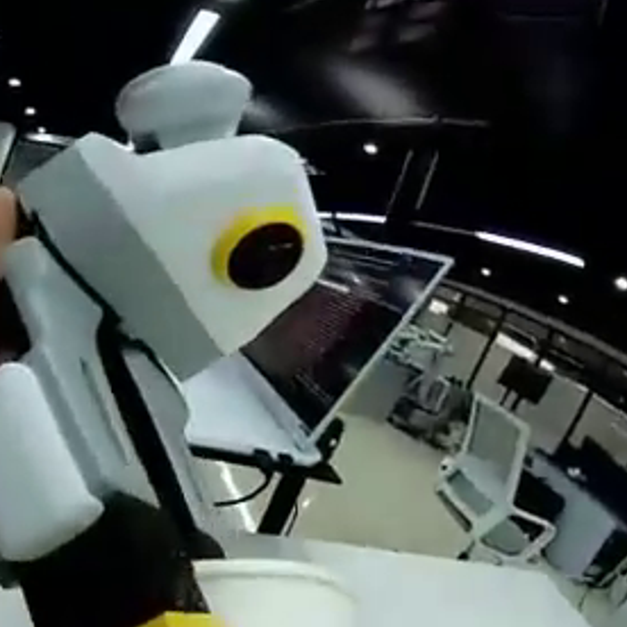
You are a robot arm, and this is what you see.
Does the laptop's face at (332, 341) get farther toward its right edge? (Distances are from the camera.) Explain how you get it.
Normal (right, down, forward): x=-0.72, y=-0.56, z=-0.40
Result: no
